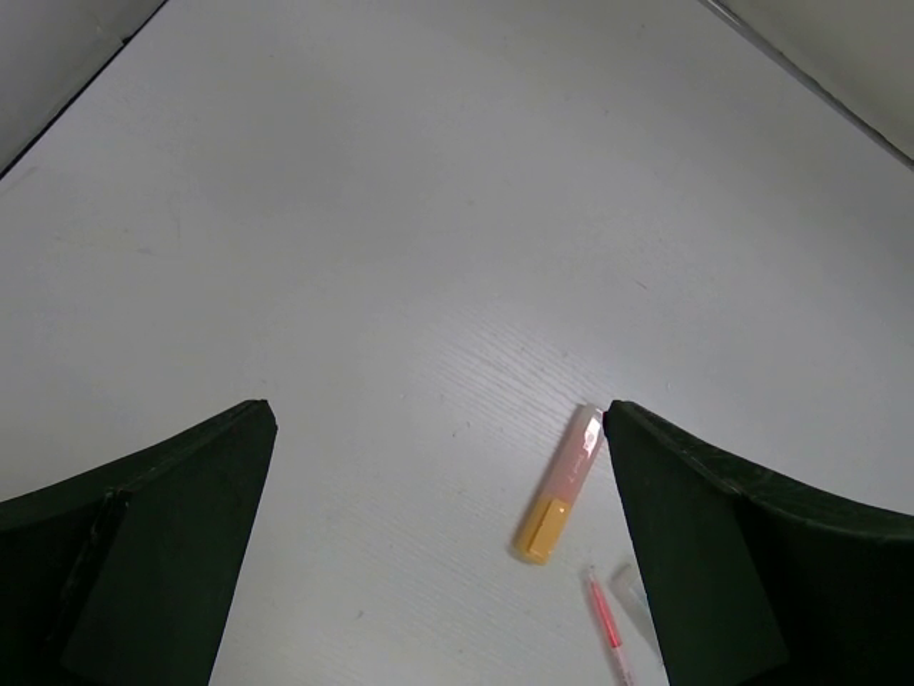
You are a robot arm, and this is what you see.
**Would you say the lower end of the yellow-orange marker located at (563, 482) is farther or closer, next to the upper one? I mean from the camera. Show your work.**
Ends: lower (528, 561); upper (597, 406)
Axis, upper to lower (right, down, forward): (-0.46, 0.82, -0.34)
Result: Closer

